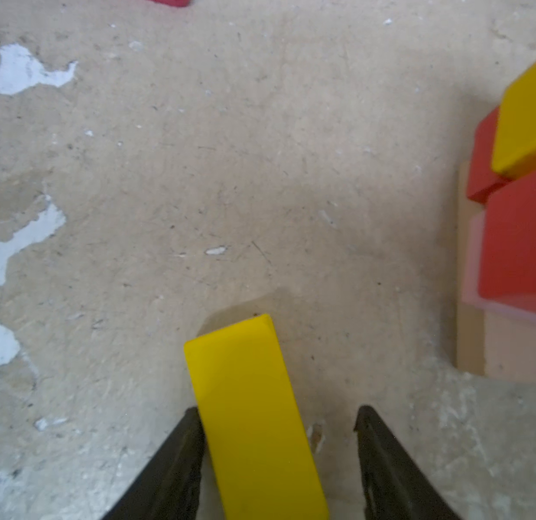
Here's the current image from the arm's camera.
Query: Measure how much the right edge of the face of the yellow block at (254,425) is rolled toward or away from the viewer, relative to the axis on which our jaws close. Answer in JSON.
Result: {"direction": "away", "degrees": 2}
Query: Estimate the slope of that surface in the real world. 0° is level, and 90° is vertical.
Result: 2 deg
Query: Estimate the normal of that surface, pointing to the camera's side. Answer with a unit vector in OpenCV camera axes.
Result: (0.01, -0.19, -0.98)
